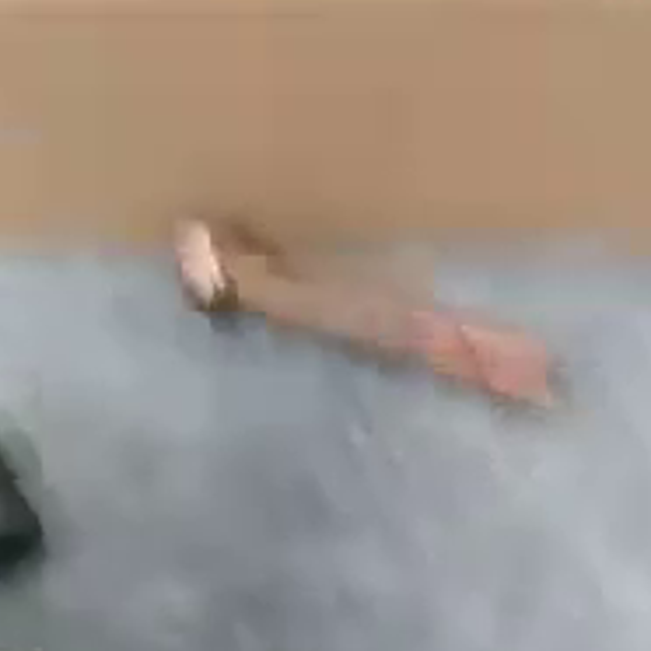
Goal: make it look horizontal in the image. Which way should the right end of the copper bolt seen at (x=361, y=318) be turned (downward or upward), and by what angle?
Turn it 17 degrees upward
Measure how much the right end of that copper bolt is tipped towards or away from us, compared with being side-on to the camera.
9 degrees towards us
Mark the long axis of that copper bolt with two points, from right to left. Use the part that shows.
(x=562, y=380) and (x=167, y=257)
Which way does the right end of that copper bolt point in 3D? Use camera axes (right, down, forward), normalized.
x=0.93, y=0.31, z=-0.18
